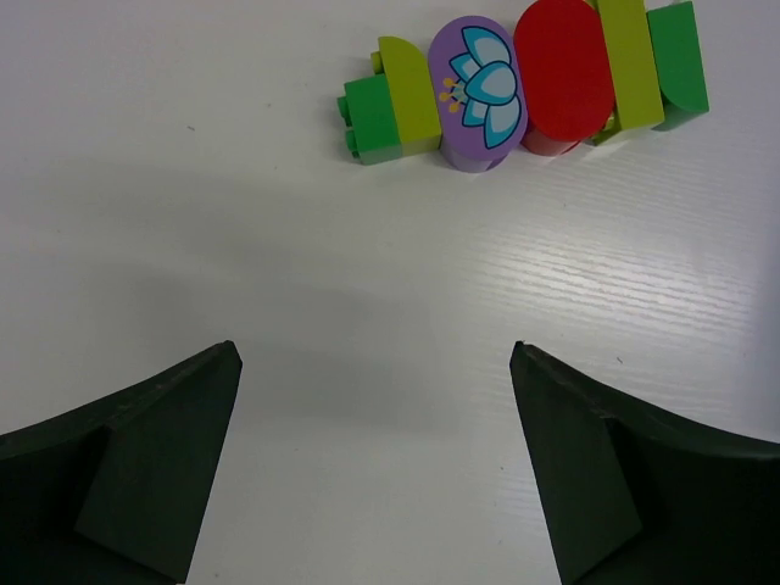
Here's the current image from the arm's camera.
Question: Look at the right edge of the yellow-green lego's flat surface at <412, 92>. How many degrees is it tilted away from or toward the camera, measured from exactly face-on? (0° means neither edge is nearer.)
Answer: 1° toward the camera.

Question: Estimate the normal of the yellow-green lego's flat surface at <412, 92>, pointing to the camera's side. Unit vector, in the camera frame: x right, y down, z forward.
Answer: [-0.06, 0.06, -1.00]

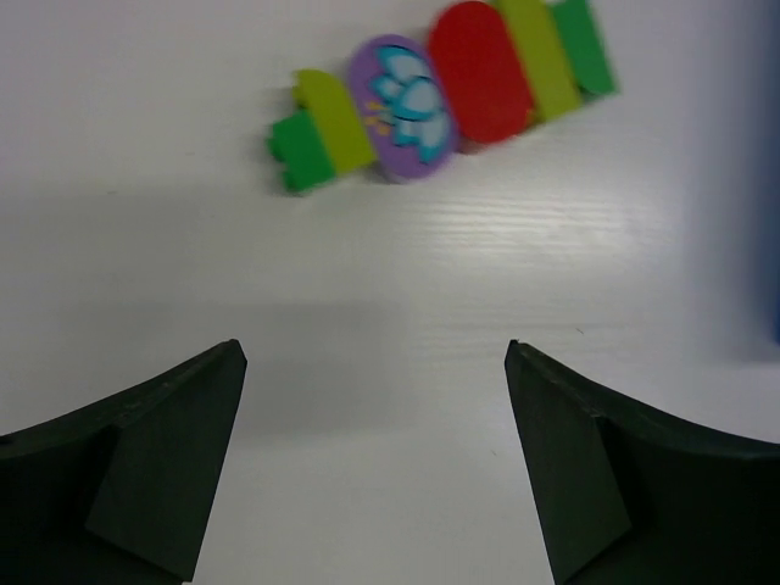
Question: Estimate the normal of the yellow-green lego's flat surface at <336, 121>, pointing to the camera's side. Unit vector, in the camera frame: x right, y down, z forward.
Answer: [0.08, 0.12, -0.99]

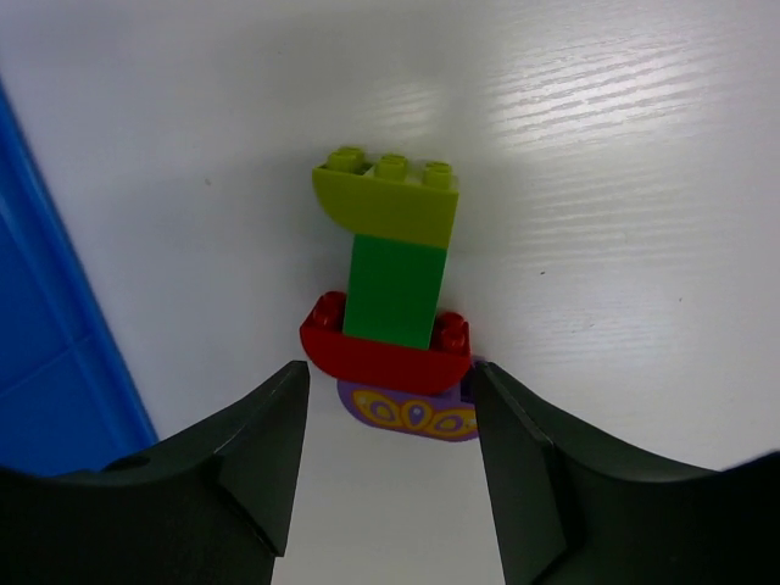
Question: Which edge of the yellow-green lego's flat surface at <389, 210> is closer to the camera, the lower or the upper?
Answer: The upper edge.

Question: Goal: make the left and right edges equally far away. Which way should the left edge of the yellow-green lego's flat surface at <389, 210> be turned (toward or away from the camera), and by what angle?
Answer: Turn it 7° toward the camera.

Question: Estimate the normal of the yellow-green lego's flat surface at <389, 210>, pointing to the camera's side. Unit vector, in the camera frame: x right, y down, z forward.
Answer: [-0.12, 0.40, -0.91]

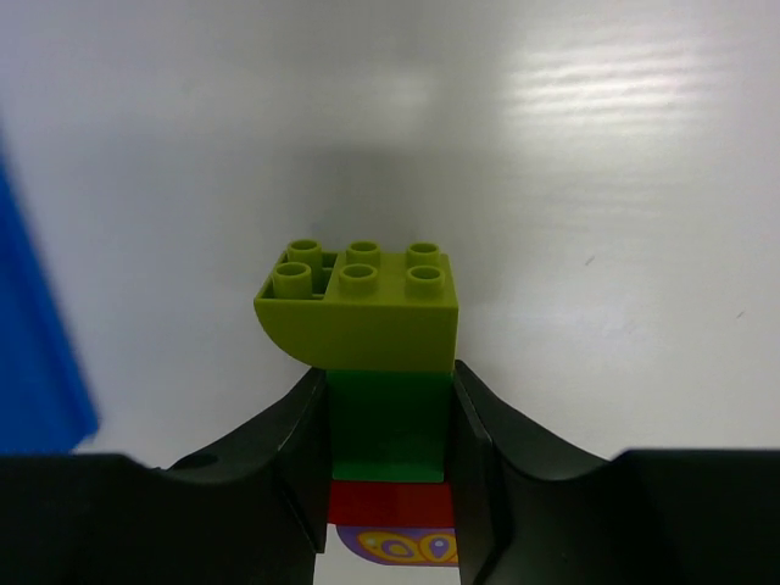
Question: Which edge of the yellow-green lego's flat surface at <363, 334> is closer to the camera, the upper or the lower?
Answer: The upper edge.

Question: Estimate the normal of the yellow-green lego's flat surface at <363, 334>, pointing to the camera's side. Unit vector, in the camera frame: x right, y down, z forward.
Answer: [-0.05, 0.56, -0.83]

